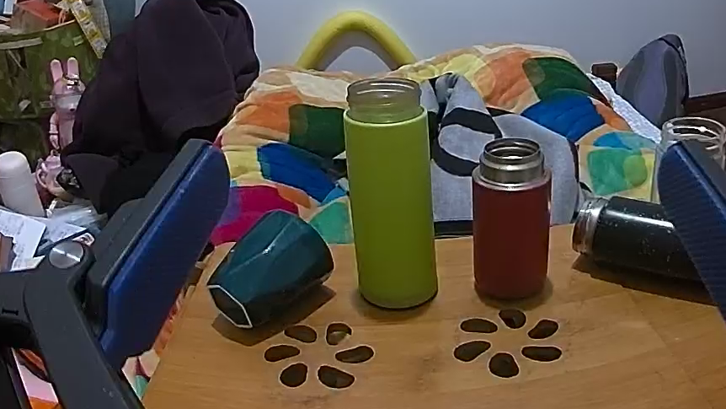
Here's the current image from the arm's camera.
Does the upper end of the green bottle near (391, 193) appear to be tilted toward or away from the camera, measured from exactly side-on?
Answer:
toward
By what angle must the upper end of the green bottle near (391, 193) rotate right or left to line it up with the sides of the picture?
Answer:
turn it right by 4°
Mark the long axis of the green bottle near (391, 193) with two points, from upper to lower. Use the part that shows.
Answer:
(384, 77) and (400, 308)
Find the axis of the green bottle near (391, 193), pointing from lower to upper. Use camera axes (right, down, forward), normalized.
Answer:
(-0.07, -0.89, -0.44)
